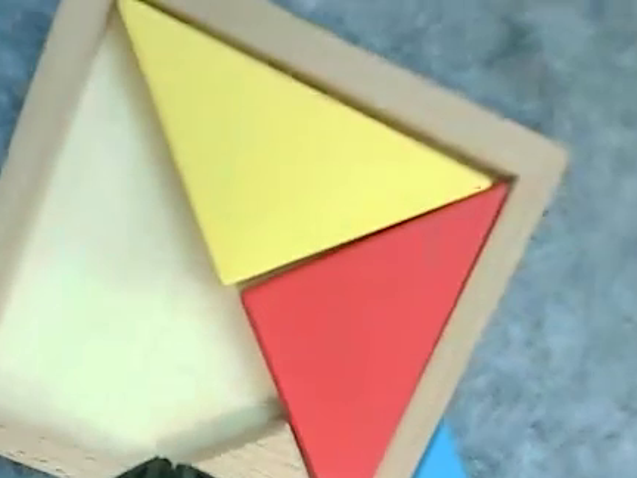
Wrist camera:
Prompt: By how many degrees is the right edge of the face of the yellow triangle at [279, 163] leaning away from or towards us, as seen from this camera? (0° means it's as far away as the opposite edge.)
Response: 7 deg away from us

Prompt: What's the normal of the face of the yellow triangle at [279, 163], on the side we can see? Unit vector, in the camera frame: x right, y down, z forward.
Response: (0.18, 0.01, -0.98)

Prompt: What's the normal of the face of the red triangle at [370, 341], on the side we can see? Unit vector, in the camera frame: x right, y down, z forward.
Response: (0.21, 0.02, -0.98)

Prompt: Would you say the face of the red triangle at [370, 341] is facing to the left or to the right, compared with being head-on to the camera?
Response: to the right

